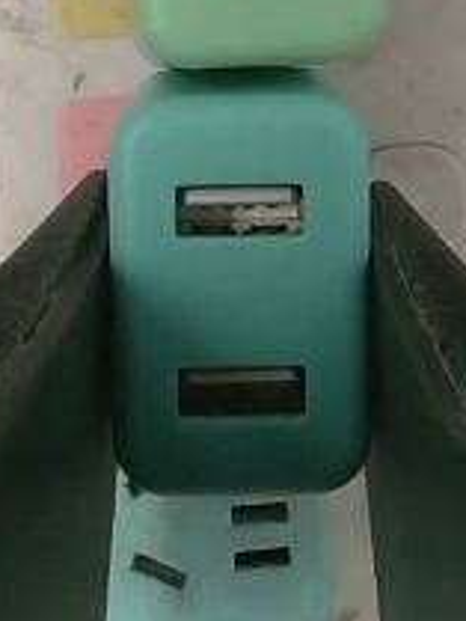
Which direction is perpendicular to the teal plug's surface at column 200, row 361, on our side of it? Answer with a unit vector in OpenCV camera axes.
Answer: [0.03, 0.31, -0.95]
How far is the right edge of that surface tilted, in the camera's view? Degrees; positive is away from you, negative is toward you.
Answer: 0
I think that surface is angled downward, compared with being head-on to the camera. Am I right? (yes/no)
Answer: Yes
